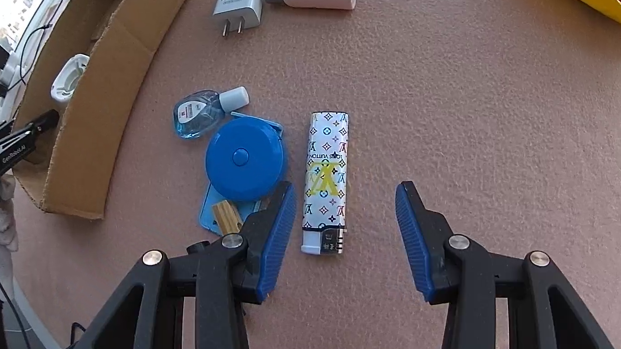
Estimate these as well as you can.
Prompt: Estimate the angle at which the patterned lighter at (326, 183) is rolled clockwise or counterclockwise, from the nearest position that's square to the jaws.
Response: clockwise by 3°

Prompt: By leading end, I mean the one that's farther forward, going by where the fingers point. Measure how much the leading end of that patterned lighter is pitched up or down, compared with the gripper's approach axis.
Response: up by 55°

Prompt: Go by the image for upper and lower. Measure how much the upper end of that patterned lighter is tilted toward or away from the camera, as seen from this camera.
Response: away from the camera by 7°

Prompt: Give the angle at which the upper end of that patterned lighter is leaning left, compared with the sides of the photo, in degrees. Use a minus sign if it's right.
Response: -3

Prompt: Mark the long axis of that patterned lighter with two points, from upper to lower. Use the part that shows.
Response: (330, 111) and (322, 254)

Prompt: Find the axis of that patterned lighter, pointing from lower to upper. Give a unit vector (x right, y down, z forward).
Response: [0.07, -0.99, 0.15]

